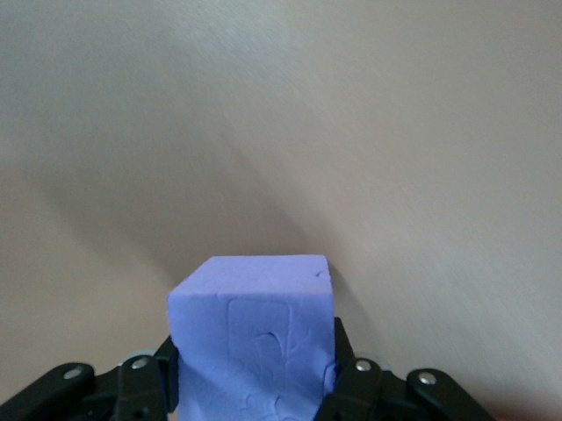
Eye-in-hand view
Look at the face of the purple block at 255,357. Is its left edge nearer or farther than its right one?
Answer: farther
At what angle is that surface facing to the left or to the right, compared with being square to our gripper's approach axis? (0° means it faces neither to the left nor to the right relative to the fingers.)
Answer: left by 4°
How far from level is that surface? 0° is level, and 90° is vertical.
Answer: 3°
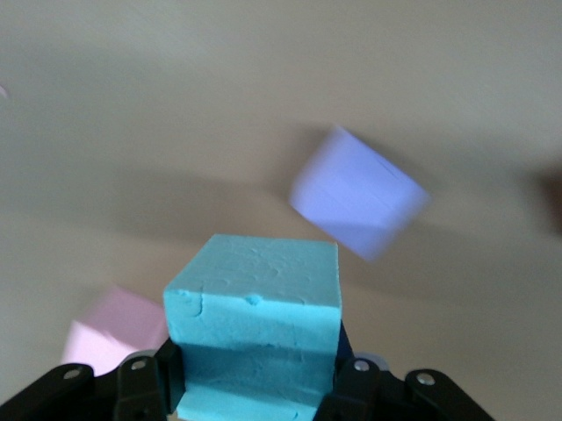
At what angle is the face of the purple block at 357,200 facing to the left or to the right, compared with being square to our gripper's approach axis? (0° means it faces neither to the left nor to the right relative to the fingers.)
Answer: left by 9°
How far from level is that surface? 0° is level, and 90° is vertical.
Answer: 3°
